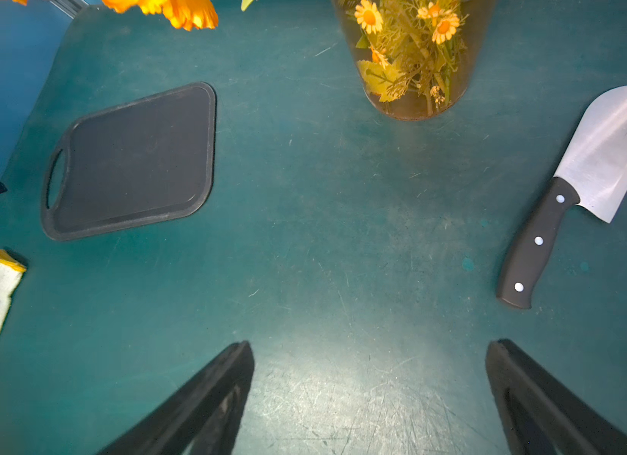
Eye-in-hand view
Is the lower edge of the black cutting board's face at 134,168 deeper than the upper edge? no
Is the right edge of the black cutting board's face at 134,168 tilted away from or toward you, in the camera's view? toward me
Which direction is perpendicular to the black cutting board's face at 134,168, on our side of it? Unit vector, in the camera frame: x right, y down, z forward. x=-0.36, y=-0.23, z=-0.90
